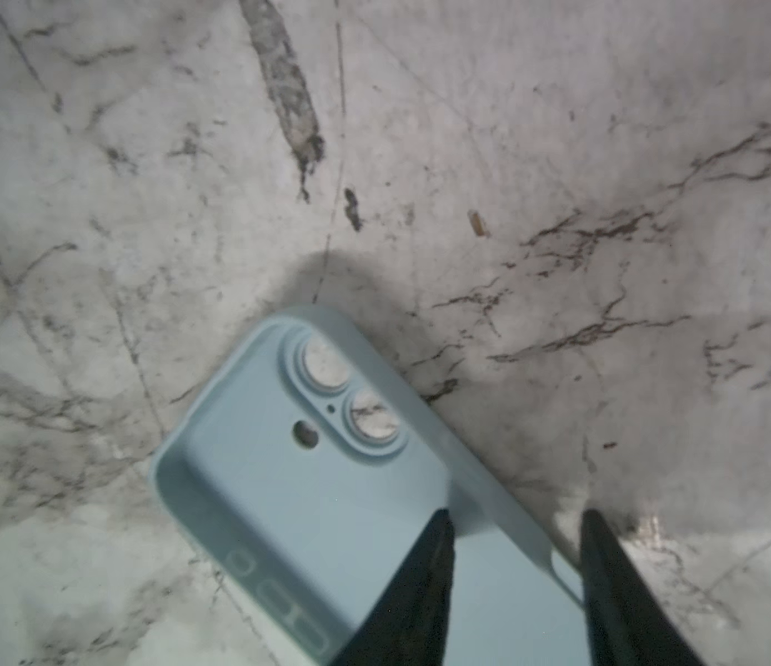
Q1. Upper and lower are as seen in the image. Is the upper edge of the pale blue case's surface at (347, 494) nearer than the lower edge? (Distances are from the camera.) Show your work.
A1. Normal (right, down, forward): [-0.42, 0.23, -0.88]
Result: yes

